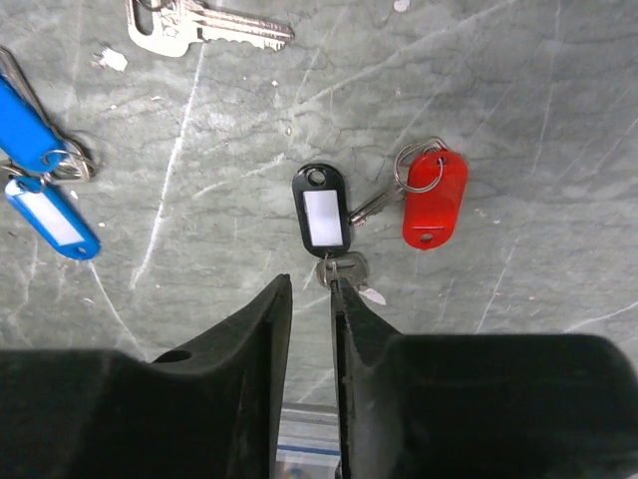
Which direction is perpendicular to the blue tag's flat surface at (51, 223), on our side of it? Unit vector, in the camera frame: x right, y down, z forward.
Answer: x=-0.03, y=0.66, z=-0.75
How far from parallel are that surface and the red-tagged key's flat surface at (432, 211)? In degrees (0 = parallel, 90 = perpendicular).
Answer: 3 deg
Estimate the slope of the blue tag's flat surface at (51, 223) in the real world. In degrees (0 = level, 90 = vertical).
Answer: 3 deg
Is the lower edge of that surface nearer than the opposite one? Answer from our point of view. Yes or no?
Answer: no
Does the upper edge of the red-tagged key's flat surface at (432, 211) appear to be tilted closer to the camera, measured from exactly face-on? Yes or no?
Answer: yes
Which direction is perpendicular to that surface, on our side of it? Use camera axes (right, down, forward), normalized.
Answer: x=-0.07, y=0.66, z=-0.75
